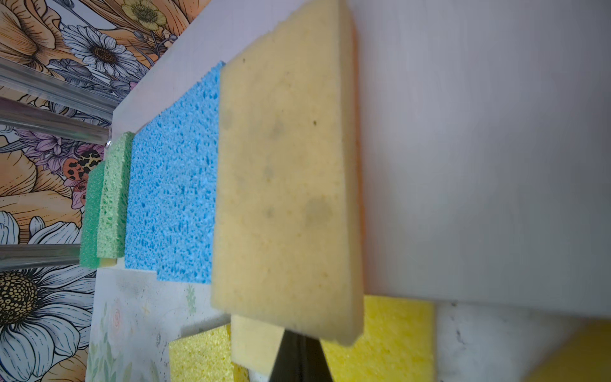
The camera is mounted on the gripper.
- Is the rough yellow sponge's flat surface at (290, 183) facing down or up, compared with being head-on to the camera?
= up
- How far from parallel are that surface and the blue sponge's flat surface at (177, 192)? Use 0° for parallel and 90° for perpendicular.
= 3 degrees
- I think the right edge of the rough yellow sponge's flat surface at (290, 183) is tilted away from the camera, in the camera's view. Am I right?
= no
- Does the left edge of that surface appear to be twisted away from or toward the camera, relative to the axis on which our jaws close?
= away
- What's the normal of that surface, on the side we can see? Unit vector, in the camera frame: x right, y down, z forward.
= x=-0.54, y=-0.13, z=-0.83
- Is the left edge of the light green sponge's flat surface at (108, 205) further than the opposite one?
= yes
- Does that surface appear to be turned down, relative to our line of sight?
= no
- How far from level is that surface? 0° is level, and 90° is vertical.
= 1 degree
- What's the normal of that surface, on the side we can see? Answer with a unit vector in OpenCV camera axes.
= x=-0.57, y=-0.14, z=-0.81
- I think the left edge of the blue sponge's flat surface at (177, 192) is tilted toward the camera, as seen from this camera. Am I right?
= no
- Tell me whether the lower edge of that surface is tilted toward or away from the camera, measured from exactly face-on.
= toward
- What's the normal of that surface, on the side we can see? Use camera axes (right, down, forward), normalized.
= x=-0.58, y=-0.14, z=-0.80
